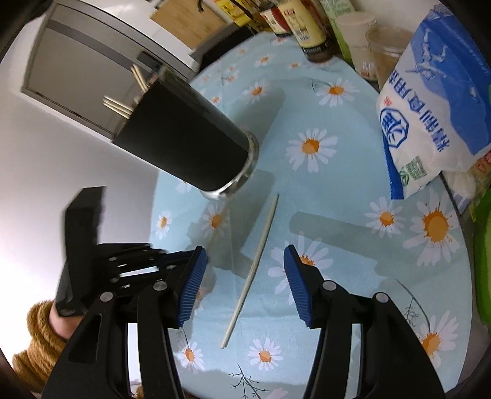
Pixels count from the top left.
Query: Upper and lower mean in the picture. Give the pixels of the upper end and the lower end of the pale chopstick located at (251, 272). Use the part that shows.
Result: (277, 194) and (222, 348)
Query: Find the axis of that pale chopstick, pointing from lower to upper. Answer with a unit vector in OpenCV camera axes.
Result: (0.32, -0.93, 0.19)
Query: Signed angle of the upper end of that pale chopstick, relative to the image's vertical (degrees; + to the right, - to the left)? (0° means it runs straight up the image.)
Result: 20
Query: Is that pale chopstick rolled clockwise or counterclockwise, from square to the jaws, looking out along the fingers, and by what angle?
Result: 20 degrees CW
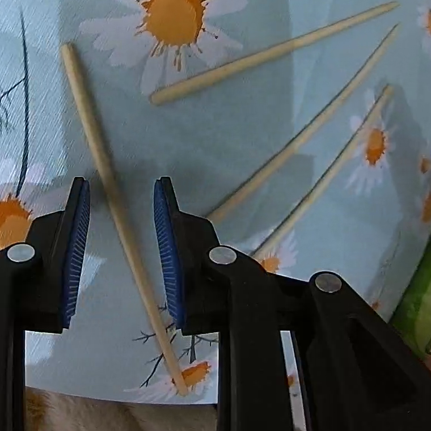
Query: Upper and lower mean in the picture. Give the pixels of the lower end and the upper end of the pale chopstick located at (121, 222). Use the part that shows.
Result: (184, 395) and (66, 43)
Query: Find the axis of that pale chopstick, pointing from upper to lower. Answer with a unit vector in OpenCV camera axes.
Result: (0.20, 0.86, 0.48)
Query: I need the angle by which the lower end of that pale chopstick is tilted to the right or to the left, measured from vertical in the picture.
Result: 19 degrees right
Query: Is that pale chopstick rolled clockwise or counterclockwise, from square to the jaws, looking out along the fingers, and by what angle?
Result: 17 degrees CCW
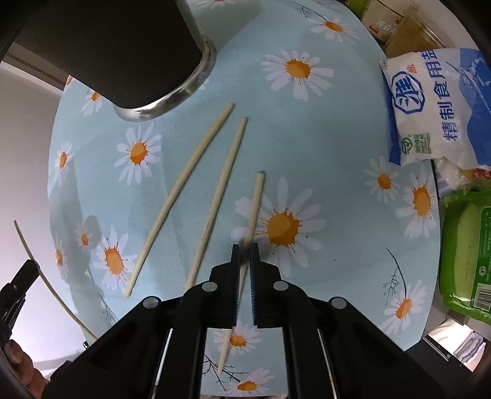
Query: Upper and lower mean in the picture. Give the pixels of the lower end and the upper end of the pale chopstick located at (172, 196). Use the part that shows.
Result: (126, 297) and (233, 103)
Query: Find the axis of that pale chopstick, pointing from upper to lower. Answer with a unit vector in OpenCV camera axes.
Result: (-0.53, 0.84, 0.03)
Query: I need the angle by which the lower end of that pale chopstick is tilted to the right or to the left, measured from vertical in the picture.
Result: 29 degrees left
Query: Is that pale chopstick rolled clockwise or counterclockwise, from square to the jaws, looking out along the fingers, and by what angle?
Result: 33 degrees CW
